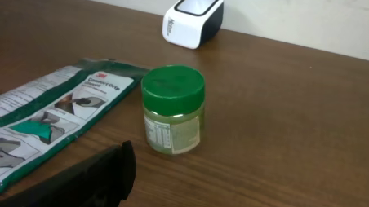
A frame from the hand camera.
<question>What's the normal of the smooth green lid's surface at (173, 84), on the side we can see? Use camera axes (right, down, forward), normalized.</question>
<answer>[-0.03, -0.76, -0.65]</answer>
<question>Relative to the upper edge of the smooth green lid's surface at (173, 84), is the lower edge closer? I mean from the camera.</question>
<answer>yes</answer>
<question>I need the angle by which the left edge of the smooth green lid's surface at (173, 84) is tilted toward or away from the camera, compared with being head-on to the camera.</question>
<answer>away by 4°</answer>
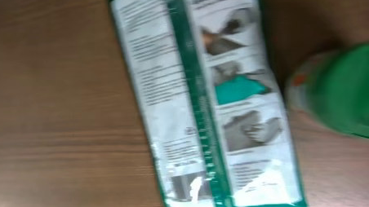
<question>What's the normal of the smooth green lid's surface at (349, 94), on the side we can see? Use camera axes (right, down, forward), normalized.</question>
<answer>[-0.11, 0.16, -0.98]</answer>
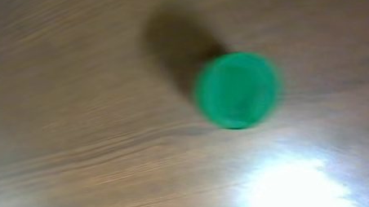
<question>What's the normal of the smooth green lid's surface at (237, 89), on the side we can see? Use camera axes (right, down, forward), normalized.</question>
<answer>[0.05, 0.21, -0.98]</answer>
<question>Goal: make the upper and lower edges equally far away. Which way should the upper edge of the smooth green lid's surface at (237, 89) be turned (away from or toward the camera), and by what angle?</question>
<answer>turn it away from the camera by 10°</answer>
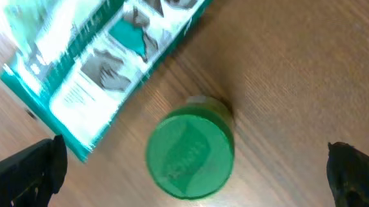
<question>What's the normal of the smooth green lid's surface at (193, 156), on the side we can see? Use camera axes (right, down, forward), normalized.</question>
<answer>[-0.20, 0.08, -0.98]</answer>
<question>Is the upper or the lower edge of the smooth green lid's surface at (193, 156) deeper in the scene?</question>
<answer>lower</answer>
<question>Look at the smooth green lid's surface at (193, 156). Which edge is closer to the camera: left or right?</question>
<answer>right</answer>
